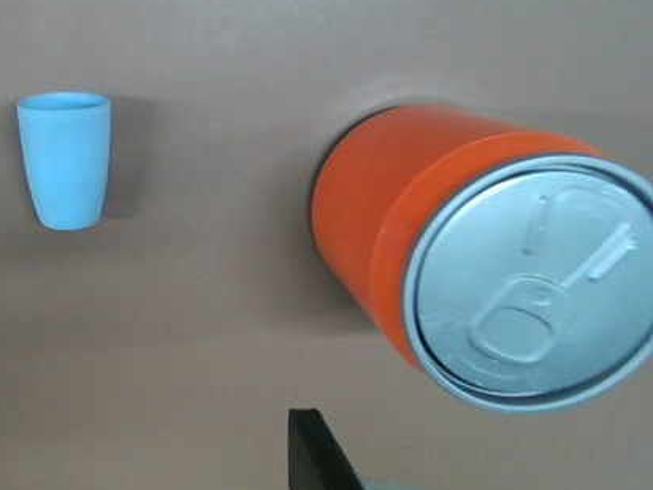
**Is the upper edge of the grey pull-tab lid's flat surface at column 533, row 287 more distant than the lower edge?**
no

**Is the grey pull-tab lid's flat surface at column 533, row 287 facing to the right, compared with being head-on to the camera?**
yes

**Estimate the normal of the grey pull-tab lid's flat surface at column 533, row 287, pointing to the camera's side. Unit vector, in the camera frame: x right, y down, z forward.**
[0.21, 0.33, -0.92]

